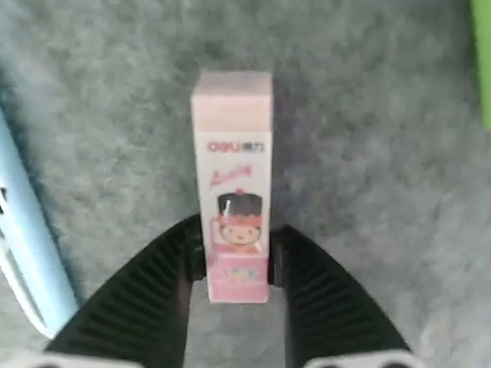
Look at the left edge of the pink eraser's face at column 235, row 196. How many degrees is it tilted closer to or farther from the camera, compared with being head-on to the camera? 6° farther
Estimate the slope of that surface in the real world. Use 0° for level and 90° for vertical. 3°
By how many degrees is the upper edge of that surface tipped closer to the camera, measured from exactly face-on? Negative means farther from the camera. 40
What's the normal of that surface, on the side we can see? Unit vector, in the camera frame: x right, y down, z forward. x=-0.06, y=0.61, z=-0.79
